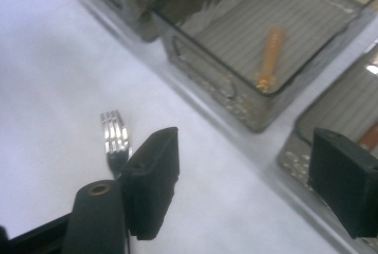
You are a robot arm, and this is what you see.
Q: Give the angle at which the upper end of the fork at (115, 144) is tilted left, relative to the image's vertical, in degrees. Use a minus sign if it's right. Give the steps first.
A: Ends: upper (111, 110); lower (119, 177)
Result: 7
